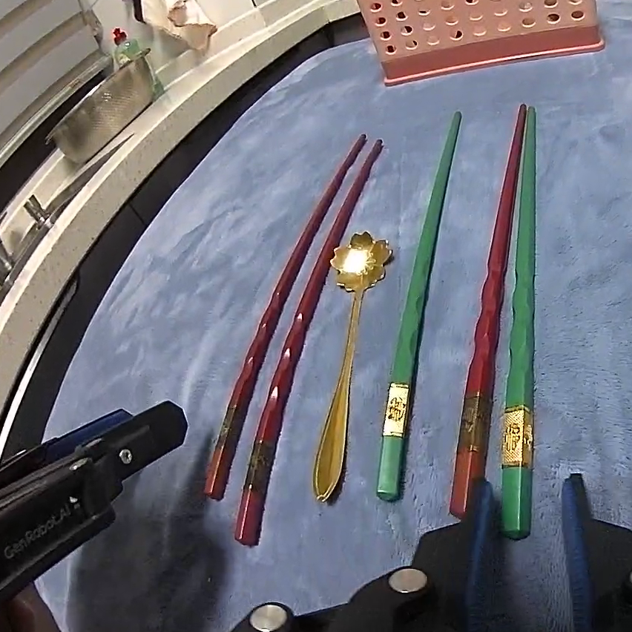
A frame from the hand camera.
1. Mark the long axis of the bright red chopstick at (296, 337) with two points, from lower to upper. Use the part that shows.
(244, 544) and (380, 140)
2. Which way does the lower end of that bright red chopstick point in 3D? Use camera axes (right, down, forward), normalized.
x=-0.27, y=0.79, z=-0.55
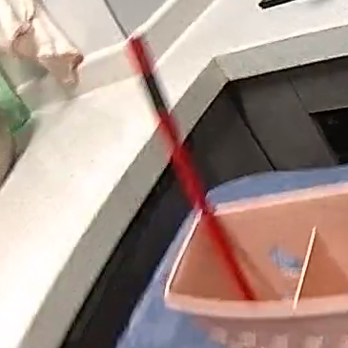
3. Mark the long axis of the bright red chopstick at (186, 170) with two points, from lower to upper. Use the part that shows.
(250, 301) and (133, 36)
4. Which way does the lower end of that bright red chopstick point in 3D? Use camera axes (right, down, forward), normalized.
x=0.42, y=0.89, z=0.14
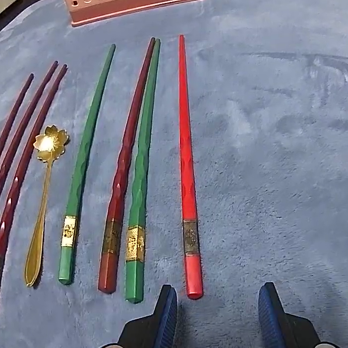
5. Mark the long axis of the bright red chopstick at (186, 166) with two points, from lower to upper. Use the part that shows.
(195, 298) and (181, 34)
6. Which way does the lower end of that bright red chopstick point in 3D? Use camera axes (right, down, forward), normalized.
x=0.02, y=0.78, z=-0.62
